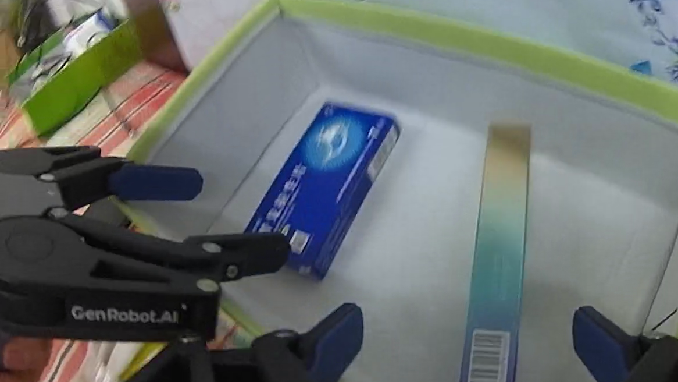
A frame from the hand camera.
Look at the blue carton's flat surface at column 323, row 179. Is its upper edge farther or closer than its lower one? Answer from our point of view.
Farther.
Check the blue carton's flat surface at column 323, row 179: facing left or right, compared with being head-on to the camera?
Left.
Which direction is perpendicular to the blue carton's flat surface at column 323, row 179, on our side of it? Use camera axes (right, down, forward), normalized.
(-0.33, -0.49, -0.81)
